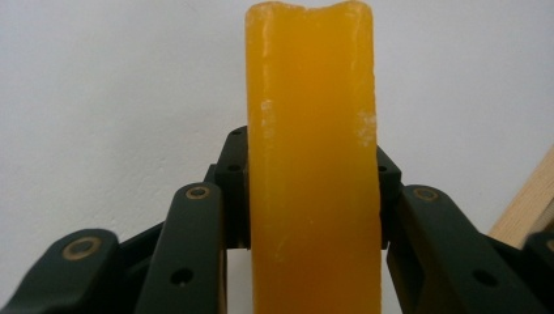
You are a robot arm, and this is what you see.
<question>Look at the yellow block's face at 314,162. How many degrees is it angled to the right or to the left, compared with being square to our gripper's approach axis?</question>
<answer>right by 2 degrees</answer>
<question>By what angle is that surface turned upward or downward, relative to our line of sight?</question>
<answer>down by 3 degrees</answer>
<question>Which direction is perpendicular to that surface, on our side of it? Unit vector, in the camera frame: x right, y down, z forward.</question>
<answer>(0.03, 0.03, -1.00)</answer>
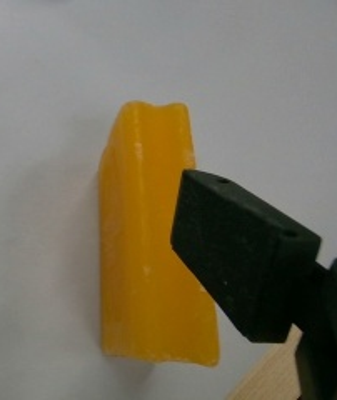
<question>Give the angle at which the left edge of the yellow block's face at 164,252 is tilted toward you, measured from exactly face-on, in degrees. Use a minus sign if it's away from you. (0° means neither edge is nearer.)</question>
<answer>18</answer>
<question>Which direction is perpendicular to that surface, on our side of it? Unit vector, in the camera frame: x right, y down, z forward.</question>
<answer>(0.30, -0.32, -0.90)</answer>
